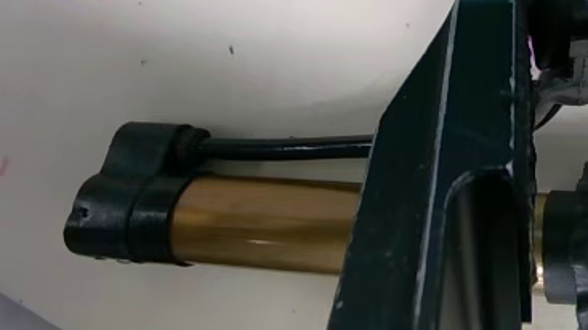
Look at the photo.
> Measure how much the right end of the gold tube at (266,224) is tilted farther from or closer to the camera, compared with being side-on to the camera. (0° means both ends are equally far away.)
closer by 32°
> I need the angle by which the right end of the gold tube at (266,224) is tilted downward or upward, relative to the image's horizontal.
down by 3°
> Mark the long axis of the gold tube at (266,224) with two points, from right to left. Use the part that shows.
(354,229) and (172,220)
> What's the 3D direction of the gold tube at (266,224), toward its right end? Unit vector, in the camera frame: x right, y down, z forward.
x=0.86, y=0.07, z=-0.50
